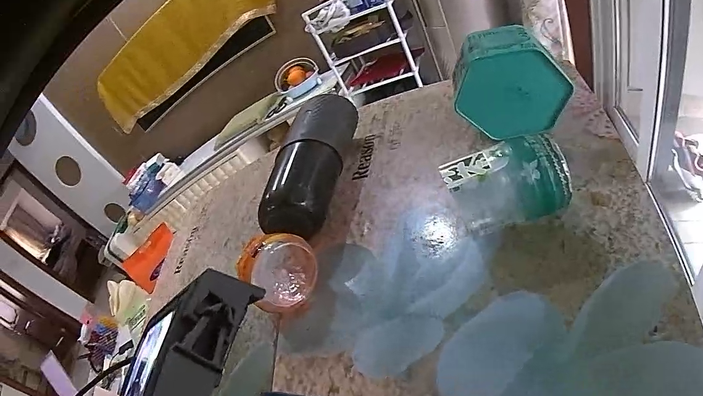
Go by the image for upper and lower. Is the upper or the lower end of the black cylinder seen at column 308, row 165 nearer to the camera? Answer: The lower end.
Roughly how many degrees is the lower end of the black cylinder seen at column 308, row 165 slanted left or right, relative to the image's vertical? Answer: 19 deg left.
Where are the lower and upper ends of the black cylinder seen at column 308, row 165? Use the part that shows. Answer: column 286, row 237 and column 336, row 95
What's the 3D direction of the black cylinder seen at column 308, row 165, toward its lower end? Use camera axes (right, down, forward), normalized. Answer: x=-0.15, y=0.79, z=-0.59
